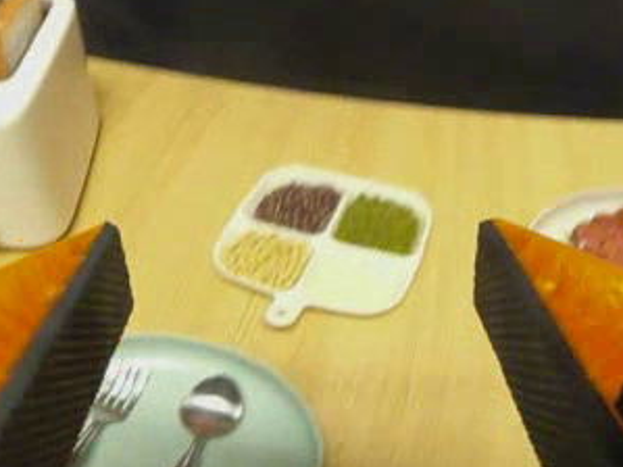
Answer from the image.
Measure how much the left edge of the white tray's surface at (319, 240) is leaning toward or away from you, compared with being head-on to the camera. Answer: 4 degrees toward
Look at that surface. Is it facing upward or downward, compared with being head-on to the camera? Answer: up
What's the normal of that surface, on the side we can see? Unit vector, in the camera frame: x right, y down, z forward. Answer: x=0.04, y=-0.66, z=-0.75
